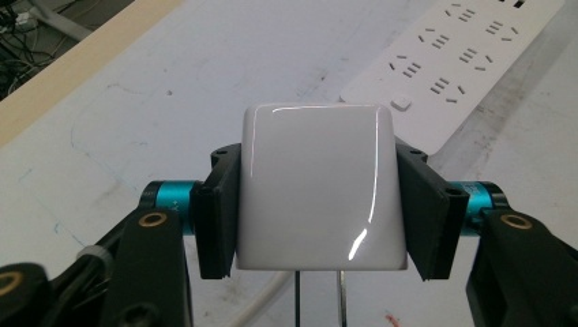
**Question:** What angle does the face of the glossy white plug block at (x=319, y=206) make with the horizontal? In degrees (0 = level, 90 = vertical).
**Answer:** 15°

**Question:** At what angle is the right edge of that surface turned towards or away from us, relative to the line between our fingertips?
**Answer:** towards by 3°

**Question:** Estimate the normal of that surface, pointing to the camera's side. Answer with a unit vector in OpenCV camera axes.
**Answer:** [-0.05, -0.20, -0.98]

